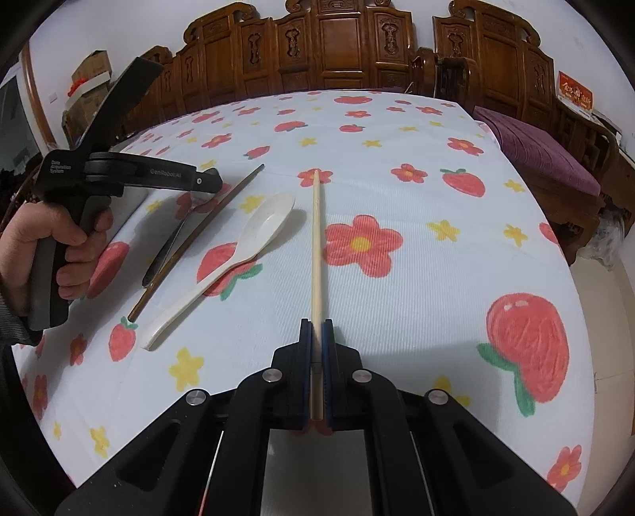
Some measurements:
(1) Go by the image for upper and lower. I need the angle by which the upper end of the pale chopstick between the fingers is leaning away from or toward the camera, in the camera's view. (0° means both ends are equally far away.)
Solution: away by 42 degrees
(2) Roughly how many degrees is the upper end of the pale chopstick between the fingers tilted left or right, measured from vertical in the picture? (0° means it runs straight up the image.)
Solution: 0 degrees
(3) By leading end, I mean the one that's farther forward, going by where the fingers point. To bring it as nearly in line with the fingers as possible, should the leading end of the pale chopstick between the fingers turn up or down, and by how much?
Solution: turn it down by 38 degrees
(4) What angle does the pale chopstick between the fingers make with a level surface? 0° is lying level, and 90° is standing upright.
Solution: 0 degrees
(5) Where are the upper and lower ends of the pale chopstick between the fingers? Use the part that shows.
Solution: column 316, row 170 and column 317, row 420
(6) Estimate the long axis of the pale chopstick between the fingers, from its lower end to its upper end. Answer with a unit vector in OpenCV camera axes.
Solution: (-0.01, -0.77, 0.64)
